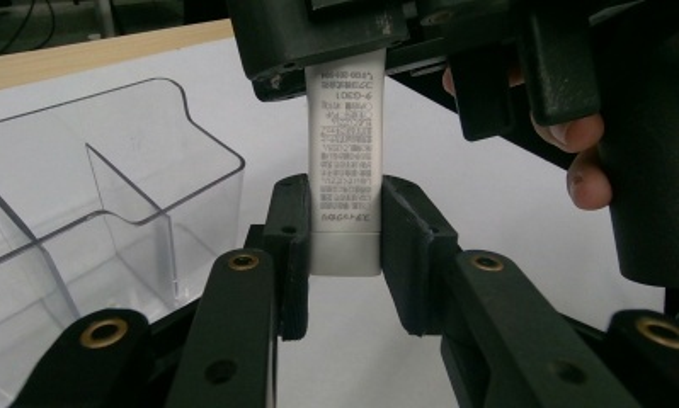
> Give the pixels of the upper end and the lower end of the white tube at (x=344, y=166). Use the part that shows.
(x=338, y=50) and (x=349, y=276)
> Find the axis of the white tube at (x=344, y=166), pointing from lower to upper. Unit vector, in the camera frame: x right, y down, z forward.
x=-0.05, y=-0.98, z=-0.20
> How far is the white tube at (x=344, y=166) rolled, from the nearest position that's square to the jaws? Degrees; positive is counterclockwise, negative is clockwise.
3
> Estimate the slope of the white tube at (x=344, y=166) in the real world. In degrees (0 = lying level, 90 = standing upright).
53°
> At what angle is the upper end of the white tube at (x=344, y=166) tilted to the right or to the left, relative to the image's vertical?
to the left by 3°
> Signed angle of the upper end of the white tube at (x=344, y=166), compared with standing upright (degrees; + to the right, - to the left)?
-25
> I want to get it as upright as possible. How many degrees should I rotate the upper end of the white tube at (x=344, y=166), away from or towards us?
turn it towards us by 30°
